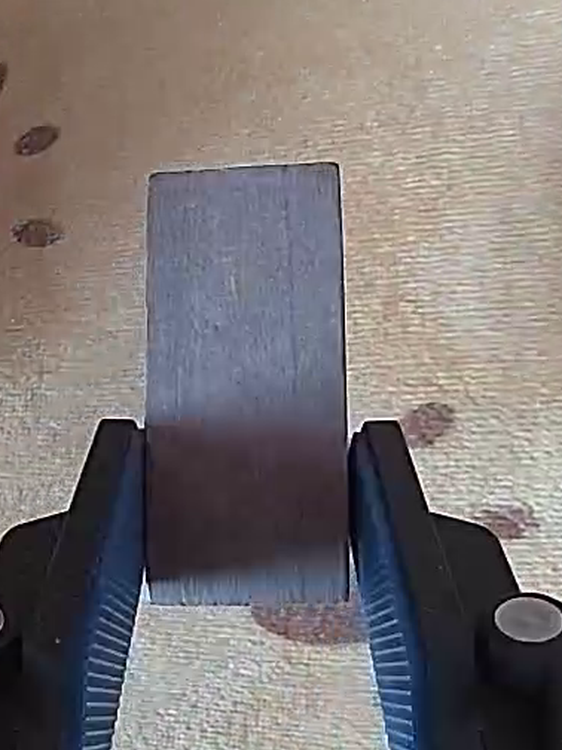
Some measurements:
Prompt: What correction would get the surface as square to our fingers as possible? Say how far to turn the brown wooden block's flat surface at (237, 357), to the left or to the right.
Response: turn it 8° right

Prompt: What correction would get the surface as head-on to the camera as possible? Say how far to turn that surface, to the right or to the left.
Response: turn it 8° right

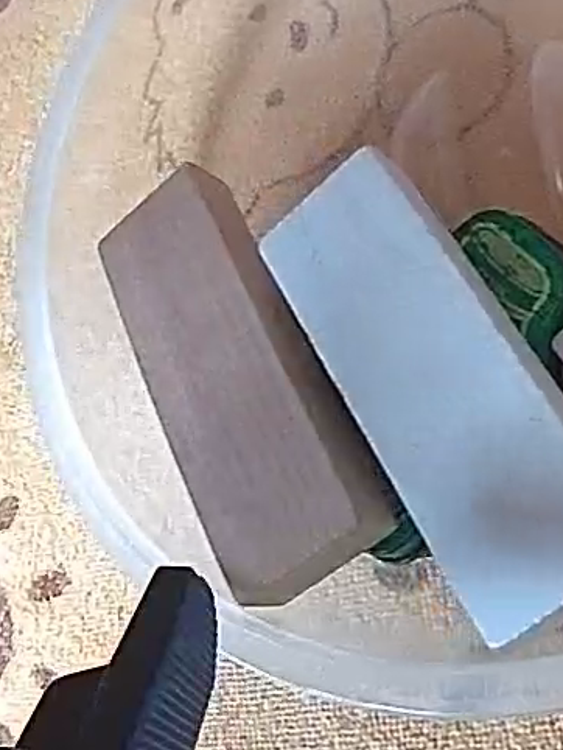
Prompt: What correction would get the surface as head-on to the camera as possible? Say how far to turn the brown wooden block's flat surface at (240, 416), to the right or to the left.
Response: turn it 36° right

